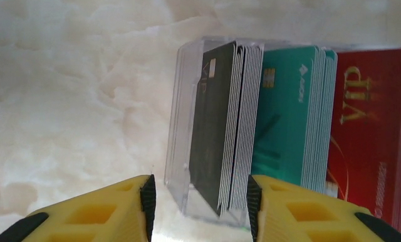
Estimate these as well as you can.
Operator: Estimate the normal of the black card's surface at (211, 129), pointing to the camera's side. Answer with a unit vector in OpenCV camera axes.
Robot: x=-0.92, y=-0.07, z=-0.40
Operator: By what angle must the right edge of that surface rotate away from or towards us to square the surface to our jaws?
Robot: turn it 66 deg away from us
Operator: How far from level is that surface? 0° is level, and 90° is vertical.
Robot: 66 deg
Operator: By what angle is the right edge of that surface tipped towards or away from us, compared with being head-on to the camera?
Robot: 64 deg towards
